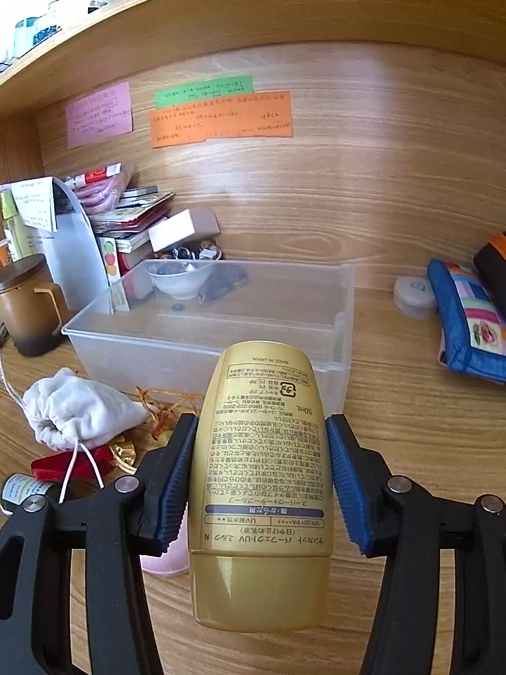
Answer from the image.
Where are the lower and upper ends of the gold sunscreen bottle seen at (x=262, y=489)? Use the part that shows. (x=253, y=632) and (x=270, y=342)
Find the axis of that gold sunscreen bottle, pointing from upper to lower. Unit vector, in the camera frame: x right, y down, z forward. x=-0.07, y=0.81, z=-0.59
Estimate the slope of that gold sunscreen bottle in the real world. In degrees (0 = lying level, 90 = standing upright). 18 degrees
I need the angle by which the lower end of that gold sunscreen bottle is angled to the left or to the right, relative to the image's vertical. left by 3 degrees
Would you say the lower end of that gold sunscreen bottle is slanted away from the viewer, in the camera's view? no
